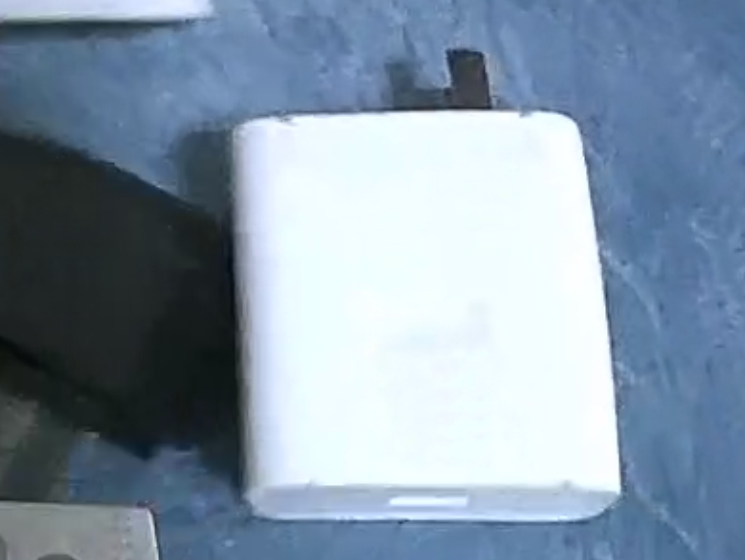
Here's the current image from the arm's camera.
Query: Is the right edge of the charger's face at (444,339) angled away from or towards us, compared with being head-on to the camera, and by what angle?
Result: 7° away
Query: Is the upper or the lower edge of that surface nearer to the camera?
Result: lower
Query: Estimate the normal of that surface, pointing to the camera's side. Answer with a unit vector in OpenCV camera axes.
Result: [0.06, -0.21, -0.98]
